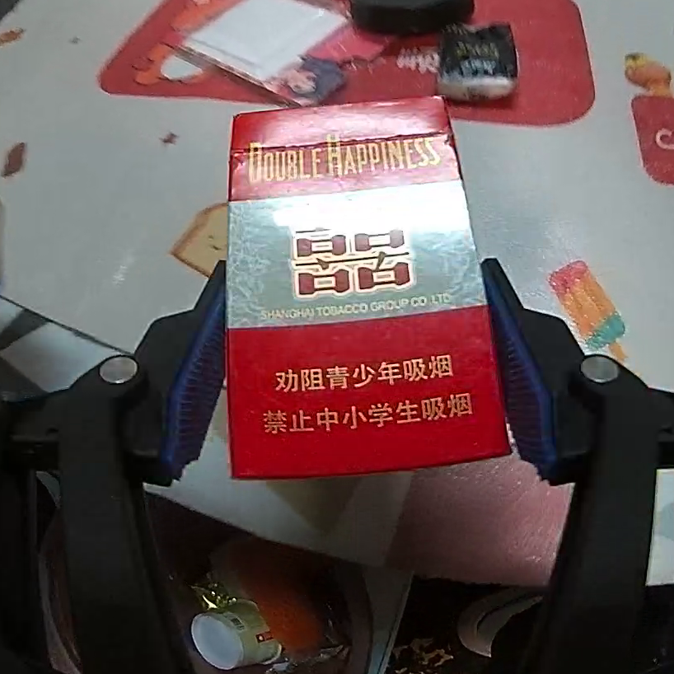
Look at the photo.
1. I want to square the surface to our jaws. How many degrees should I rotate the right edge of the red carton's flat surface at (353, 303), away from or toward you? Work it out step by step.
Normal (right, down, forward): [-0.08, -0.16, -0.98]
Line between the fingertips: [1.00, 0.01, -0.04]
Result: turn it 3 degrees away from me
